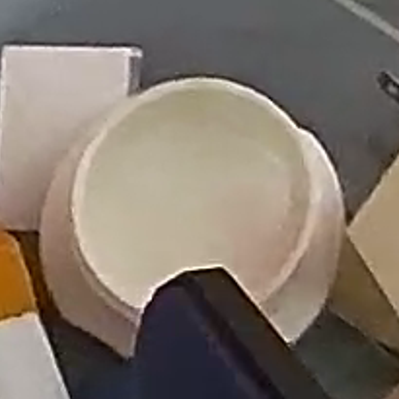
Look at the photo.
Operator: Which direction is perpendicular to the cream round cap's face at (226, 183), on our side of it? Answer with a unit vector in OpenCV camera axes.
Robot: x=0.03, y=-0.35, z=-0.94
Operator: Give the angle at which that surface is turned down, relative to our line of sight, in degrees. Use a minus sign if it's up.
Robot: -21
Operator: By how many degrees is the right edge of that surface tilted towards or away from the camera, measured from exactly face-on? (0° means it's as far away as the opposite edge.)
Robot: away from the camera by 3°
